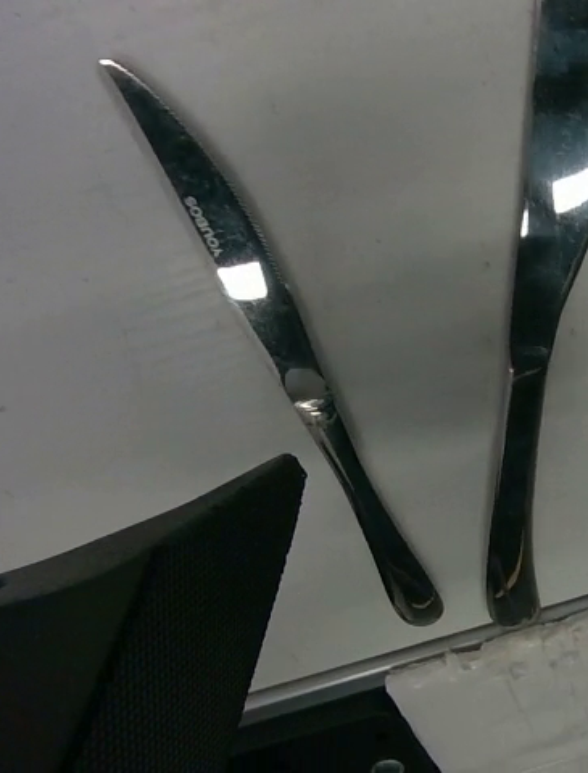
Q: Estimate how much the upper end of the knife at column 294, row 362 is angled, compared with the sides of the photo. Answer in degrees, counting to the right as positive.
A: -27
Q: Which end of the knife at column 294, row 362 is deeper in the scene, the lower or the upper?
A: lower
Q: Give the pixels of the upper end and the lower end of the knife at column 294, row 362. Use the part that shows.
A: column 133, row 51 and column 430, row 623
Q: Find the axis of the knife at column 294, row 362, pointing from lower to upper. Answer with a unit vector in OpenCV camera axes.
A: x=-0.42, y=-0.83, z=-0.37
